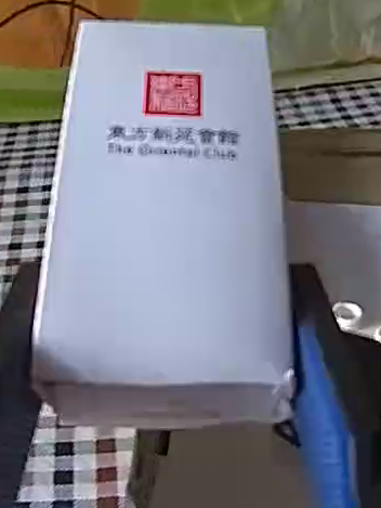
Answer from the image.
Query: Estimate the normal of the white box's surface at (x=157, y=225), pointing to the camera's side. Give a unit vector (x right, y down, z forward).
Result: [0.05, -0.45, -0.89]
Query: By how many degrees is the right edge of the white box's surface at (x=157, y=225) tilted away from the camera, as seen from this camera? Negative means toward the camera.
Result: 1
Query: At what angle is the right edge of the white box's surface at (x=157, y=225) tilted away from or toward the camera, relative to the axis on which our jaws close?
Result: 0°.
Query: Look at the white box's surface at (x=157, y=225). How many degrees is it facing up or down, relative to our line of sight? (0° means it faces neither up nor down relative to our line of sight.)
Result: Up by 29°.
